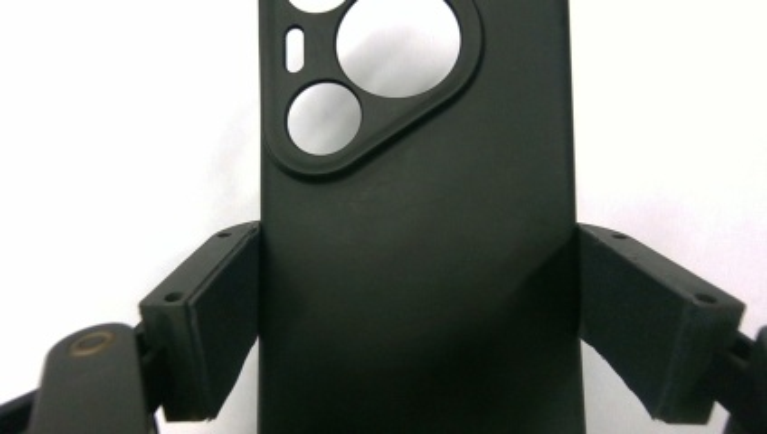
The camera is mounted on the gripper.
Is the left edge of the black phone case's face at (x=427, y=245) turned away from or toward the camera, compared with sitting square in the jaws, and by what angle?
Toward by 1 degree
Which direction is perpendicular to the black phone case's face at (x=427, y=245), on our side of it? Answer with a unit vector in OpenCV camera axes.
(0.02, -0.03, -1.00)
